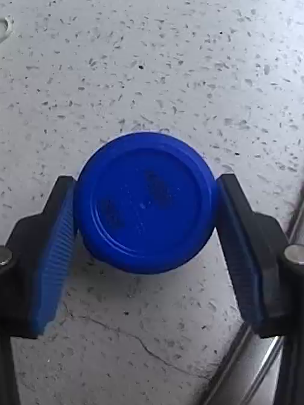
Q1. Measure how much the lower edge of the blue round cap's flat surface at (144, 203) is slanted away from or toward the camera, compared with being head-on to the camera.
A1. 1° toward

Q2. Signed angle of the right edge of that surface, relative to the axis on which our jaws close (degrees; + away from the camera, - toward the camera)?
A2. 2

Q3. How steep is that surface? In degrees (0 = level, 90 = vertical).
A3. 10°

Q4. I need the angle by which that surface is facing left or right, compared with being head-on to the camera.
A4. 1° right

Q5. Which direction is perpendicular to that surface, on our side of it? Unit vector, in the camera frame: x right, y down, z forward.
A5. x=0.05, y=-0.02, z=-1.00

